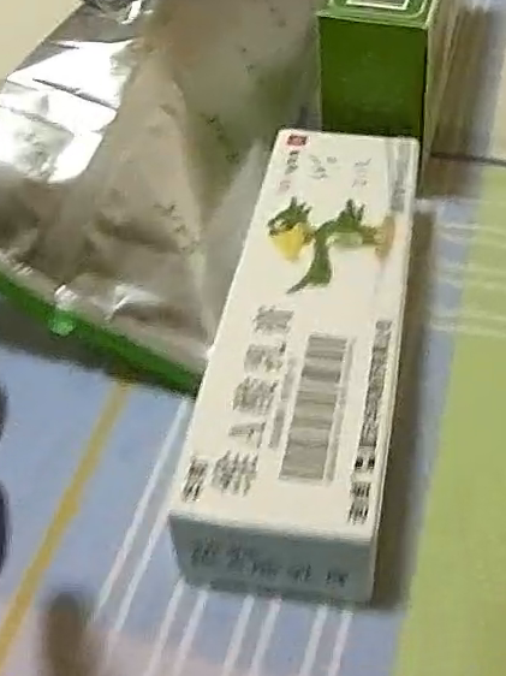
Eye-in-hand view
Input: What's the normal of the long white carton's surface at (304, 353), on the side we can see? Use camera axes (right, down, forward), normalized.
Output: x=-0.04, y=-0.68, z=-0.73
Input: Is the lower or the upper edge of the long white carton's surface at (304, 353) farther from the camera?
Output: Upper.
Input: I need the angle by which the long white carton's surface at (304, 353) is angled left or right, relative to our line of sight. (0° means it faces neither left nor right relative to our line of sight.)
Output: 0°.
